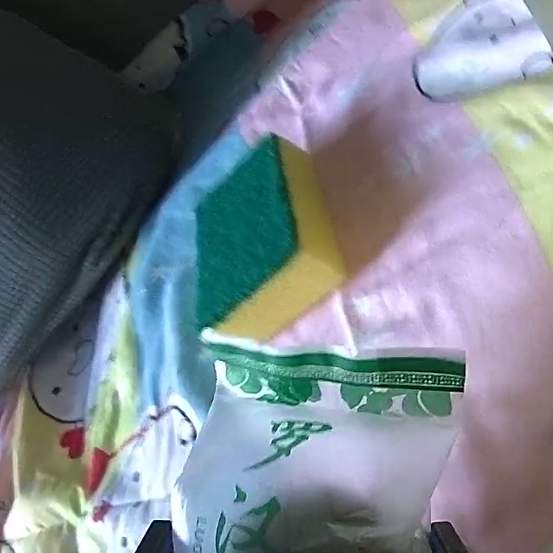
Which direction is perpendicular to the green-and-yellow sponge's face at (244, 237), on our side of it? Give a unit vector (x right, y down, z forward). [-0.74, -0.39, -0.55]
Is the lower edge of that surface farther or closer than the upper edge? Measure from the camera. closer
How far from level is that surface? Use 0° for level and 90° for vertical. 1 degree
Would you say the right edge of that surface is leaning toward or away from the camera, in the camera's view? toward
